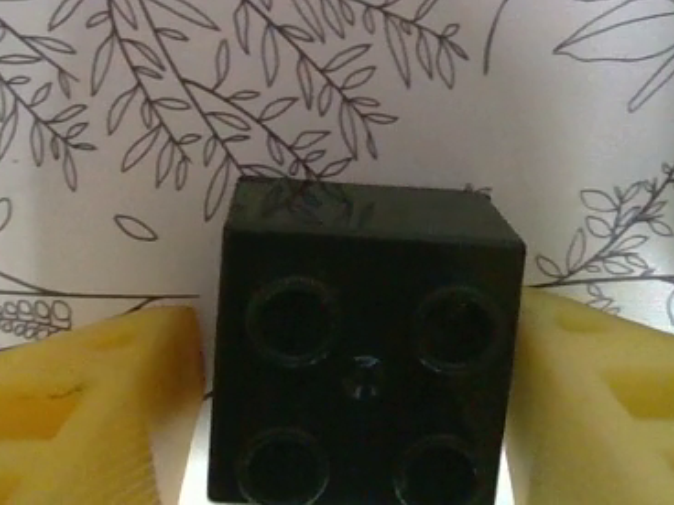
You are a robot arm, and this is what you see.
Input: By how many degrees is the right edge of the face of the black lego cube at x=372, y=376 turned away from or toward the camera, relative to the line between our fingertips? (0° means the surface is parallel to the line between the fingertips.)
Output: 0 deg
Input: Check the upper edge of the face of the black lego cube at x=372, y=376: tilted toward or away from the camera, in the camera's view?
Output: toward the camera
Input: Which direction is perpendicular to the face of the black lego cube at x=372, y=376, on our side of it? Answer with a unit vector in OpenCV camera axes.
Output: [-0.01, 0.33, -0.95]
